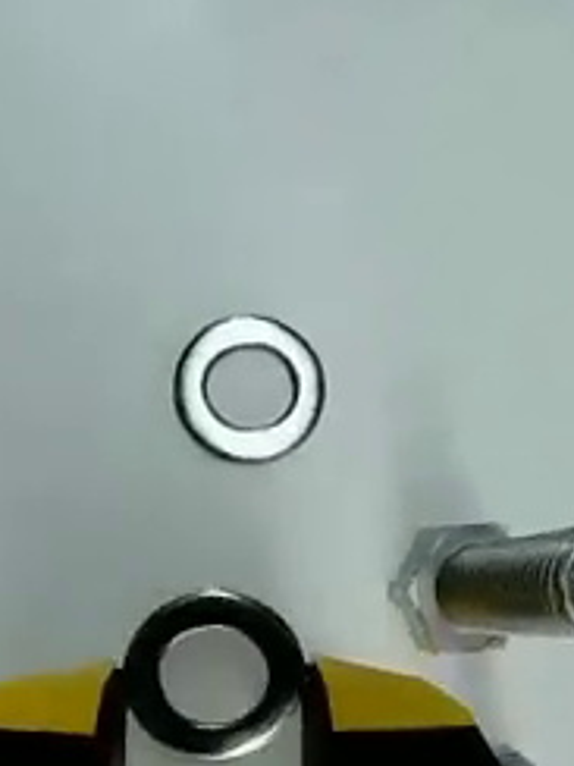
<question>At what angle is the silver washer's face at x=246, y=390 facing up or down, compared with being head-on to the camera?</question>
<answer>up by 16°</answer>
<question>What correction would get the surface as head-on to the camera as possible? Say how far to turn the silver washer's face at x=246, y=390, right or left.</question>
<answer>turn it left by 4°</answer>
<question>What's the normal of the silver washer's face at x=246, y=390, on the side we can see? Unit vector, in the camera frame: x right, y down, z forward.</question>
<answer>[0.13, -0.29, -0.95]</answer>
